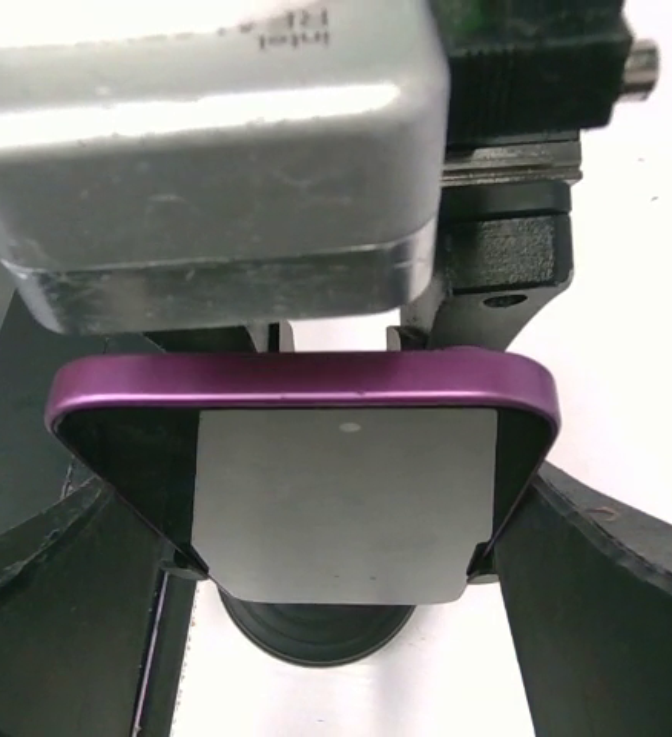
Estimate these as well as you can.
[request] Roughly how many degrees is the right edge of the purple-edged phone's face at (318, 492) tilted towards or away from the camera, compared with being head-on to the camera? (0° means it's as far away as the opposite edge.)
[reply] 4° towards
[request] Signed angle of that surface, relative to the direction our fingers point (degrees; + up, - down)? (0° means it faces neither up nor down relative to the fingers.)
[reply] -6
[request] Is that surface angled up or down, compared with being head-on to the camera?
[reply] down
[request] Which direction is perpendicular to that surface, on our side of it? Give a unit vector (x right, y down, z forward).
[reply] [-0.01, 0.83, -0.56]
